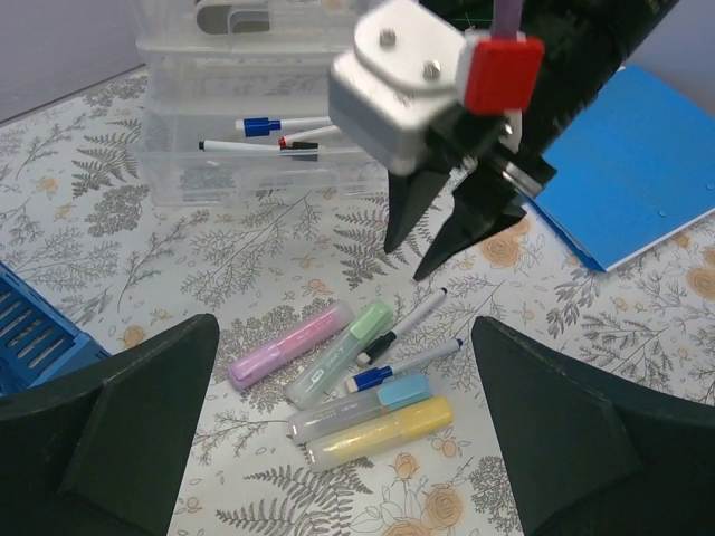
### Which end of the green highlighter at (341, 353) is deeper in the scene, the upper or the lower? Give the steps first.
Ends: upper (387, 304); lower (294, 404)
Axis, lower to upper (right, down, forward): [0.66, -0.65, 0.38]
Result: Upper.

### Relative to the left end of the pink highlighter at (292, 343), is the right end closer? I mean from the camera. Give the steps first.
Ends: right (350, 308); left (230, 380)
Axis, left to right (right, down, forward): [0.80, -0.45, 0.41]
Result: No.

